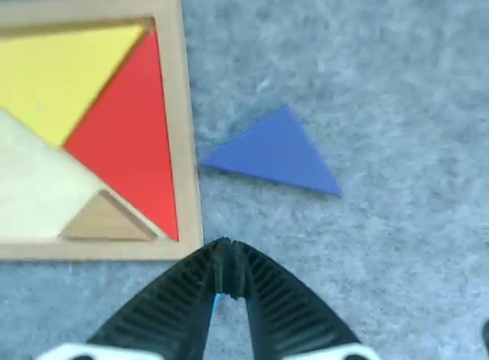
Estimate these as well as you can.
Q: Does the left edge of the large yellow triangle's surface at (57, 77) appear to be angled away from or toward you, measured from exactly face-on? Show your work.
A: Normal (right, down, forward): (-0.10, 0.24, -0.97)
Result: away from me
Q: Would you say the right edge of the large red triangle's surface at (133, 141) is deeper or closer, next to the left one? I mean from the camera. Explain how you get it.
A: Normal (right, down, forward): (-0.07, 0.26, -0.96)
Result: closer
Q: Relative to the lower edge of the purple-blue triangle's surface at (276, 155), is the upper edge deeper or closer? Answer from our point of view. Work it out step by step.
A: Normal (right, down, forward): (-0.11, 0.24, -0.97)
Result: closer
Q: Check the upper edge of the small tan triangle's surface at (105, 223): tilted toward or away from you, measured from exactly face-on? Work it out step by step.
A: Normal (right, down, forward): (-0.06, 0.27, -0.96)
Result: toward me
